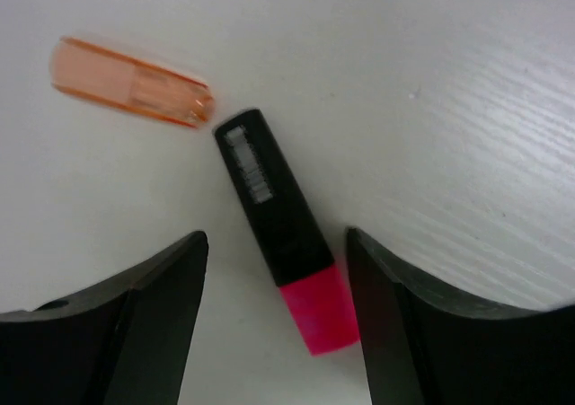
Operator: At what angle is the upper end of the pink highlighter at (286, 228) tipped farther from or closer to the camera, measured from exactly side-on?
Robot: 0 deg
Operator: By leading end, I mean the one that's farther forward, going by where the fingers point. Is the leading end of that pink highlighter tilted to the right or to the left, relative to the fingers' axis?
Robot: to the left
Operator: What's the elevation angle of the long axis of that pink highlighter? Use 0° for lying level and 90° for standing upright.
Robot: 3 deg
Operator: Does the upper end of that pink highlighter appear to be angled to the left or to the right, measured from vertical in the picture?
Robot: to the left
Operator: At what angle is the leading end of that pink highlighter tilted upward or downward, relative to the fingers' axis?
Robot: 34 deg upward
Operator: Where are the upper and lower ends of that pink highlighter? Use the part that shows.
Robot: (236, 114) and (340, 349)
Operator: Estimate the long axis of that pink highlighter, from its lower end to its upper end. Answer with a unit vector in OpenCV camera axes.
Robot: (-0.41, -0.91, 0.07)
